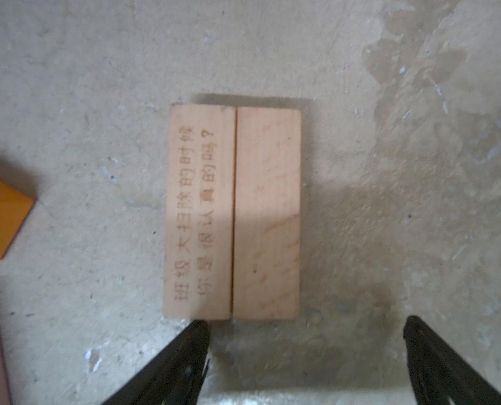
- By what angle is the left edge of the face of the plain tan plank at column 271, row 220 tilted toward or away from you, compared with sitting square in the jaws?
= toward by 3 degrees
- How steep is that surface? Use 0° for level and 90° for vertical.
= 1 degree
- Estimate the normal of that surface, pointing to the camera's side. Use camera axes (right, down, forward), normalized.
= (-0.16, -0.01, -0.99)
